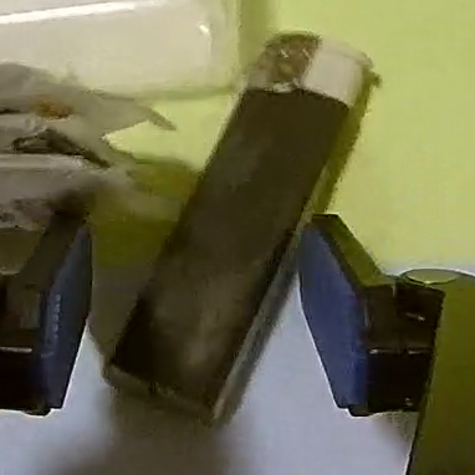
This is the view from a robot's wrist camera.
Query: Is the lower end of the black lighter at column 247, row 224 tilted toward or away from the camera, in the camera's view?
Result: Toward
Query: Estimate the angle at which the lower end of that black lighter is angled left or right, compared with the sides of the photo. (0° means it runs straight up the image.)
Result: Left by 24°
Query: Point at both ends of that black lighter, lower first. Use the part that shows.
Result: column 163, row 408 and column 327, row 38
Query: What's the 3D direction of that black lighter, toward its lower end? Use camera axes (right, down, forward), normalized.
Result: x=-0.38, y=0.87, z=-0.32
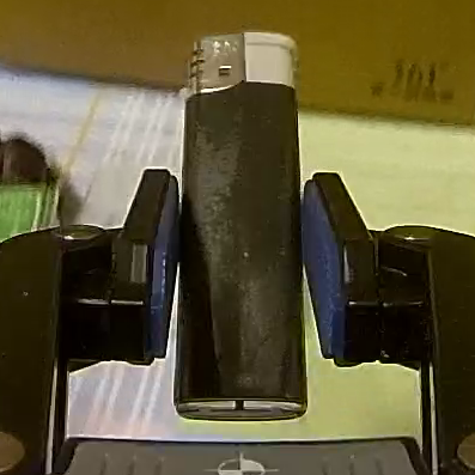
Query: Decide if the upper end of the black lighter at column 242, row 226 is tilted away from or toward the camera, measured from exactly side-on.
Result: Away
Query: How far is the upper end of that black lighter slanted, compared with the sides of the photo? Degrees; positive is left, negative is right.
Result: 0
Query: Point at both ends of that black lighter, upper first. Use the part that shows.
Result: column 240, row 32 and column 243, row 419
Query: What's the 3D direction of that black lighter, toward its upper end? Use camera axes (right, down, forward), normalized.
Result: x=0.00, y=-0.87, z=0.48
